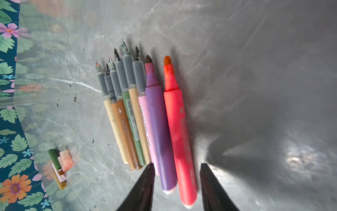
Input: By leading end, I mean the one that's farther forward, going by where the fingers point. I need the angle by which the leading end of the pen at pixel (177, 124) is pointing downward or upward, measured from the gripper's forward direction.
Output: Upward by 68°
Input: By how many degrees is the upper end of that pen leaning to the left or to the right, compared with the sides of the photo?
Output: To the left by 9°
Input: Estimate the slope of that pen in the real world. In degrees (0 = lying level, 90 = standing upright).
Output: 2°
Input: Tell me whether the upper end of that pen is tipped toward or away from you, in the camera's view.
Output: Toward me
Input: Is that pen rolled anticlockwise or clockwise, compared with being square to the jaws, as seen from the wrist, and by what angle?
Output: Anticlockwise by 10°
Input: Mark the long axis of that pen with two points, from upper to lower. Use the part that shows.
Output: (166, 55) and (191, 208)
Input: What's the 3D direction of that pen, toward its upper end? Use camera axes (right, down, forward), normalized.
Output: [-0.17, -0.98, -0.10]
